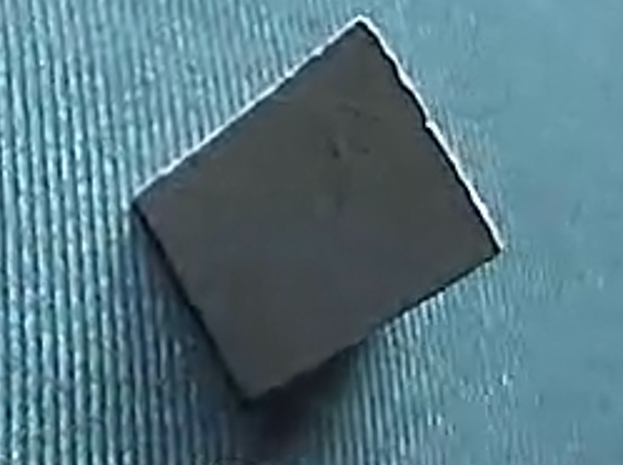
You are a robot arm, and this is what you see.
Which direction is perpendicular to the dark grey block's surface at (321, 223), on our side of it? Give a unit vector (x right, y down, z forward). (-0.48, 0.38, -0.79)
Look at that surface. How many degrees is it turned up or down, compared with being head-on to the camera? Down by 25 deg.
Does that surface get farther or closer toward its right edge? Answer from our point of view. Closer.
